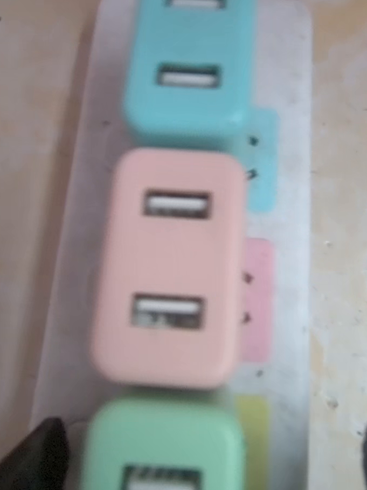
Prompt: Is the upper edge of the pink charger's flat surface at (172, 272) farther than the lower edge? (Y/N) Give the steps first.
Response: Normal (right, down, forward): x=-0.05, y=-0.22, z=-0.97
Result: Y

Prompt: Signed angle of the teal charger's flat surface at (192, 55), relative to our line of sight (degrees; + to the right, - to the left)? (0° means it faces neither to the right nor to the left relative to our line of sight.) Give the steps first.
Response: Normal (right, down, forward): x=-0.07, y=-0.23, z=-0.97
Result: -3

